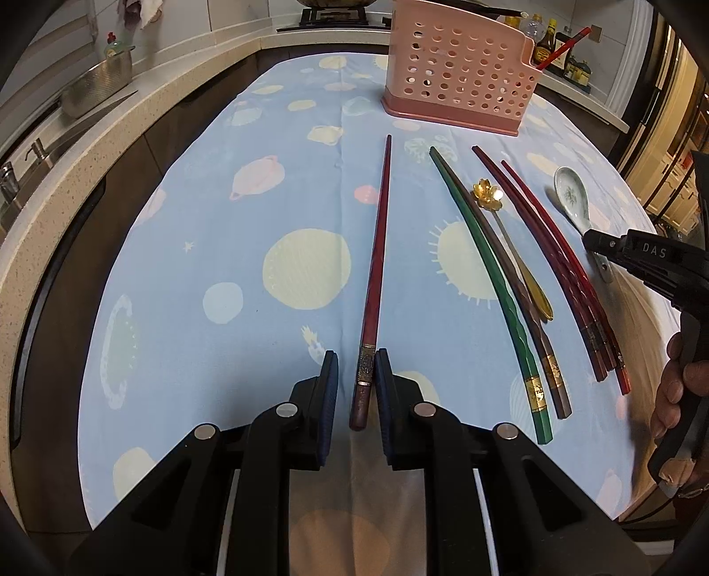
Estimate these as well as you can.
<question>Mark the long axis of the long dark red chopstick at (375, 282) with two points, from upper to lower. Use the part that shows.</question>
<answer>(389, 134) and (357, 430)</answer>
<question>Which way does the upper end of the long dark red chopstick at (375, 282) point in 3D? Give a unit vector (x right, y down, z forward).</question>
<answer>x=0.13, y=-0.86, z=0.50</answer>
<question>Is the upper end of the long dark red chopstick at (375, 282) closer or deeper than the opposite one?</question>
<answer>deeper</answer>
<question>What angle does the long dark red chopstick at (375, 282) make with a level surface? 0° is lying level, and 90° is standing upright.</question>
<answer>0 deg</answer>
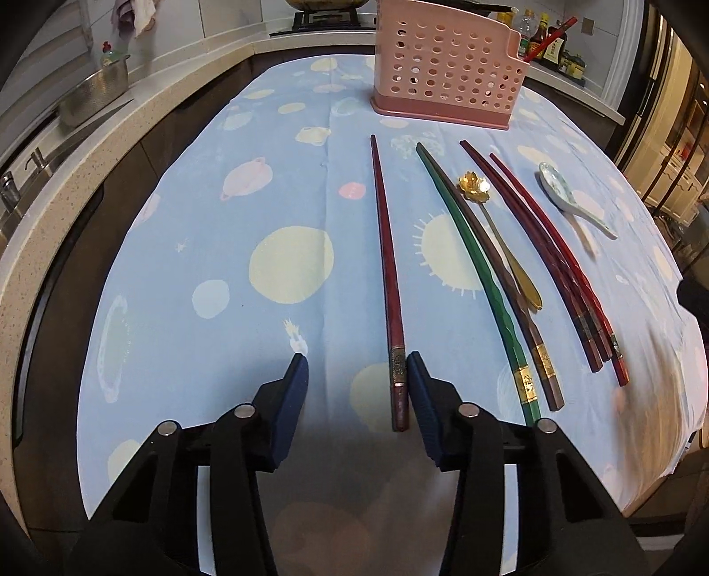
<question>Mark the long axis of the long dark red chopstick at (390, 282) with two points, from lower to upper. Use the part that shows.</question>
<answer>(401, 431) and (372, 134)</answer>
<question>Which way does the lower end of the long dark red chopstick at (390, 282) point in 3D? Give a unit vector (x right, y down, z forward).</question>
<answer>x=0.01, y=0.86, z=-0.51</answer>
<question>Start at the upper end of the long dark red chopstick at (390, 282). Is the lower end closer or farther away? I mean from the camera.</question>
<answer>closer</answer>
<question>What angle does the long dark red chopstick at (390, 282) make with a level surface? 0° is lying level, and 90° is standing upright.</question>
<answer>1 deg</answer>
